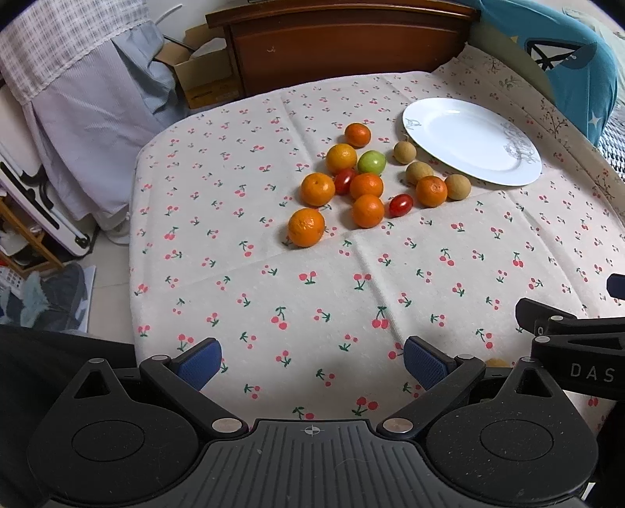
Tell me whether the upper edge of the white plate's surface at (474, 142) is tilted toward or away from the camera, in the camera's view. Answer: Away
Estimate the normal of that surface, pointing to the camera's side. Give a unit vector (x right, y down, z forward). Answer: [-0.08, -0.54, -0.84]
